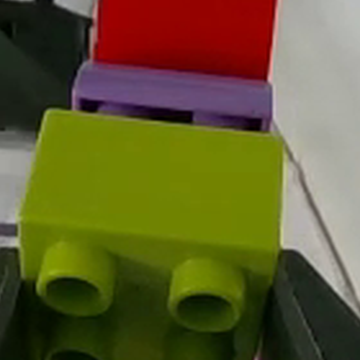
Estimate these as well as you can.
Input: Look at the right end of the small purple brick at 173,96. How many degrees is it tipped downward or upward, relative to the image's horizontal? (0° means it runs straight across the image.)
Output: downward by 6 degrees
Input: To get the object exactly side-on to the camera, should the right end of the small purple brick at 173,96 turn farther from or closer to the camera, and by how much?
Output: turn it farther from the camera by 2 degrees
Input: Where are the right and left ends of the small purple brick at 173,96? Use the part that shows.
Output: 273,107 and 73,85
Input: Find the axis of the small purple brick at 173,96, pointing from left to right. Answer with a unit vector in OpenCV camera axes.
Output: [0.99, 0.11, -0.02]
